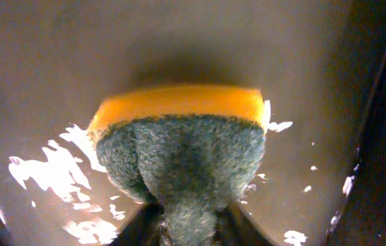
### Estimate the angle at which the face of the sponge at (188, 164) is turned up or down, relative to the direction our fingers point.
2 degrees up

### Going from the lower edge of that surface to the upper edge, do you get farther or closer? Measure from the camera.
Closer

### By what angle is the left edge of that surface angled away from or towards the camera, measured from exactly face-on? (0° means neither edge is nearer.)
1 degree away

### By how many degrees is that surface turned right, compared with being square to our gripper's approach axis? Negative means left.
0

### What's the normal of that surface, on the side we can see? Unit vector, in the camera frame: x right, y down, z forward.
x=-0.01, y=0.41, z=-0.91

